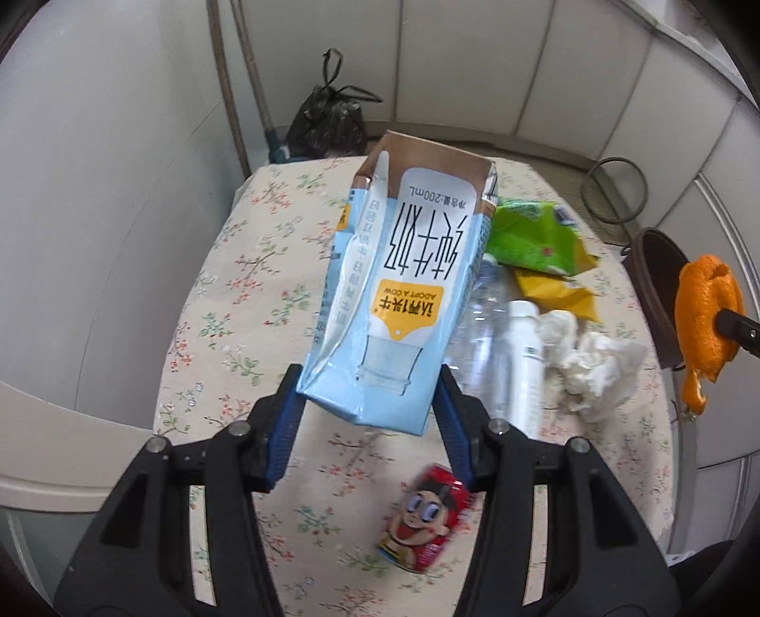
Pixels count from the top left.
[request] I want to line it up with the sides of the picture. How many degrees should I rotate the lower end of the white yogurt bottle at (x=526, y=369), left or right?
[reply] 0°
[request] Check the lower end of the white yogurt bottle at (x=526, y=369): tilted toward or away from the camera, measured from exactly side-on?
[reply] Toward
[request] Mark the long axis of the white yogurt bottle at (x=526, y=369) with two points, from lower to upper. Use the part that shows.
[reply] (x=523, y=439) and (x=523, y=299)
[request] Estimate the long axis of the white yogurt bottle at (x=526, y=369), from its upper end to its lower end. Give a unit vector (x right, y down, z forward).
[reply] x=-0.18, y=0.86, z=-0.48
